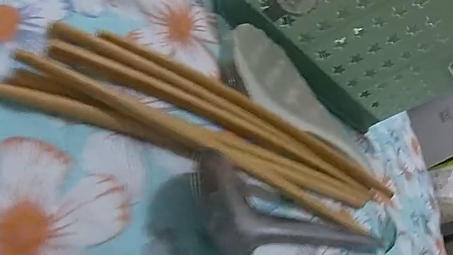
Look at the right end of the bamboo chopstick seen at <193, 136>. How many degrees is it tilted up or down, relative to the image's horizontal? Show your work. Ends: right <366, 234>; left <15, 53>
Result: Down by 27°.
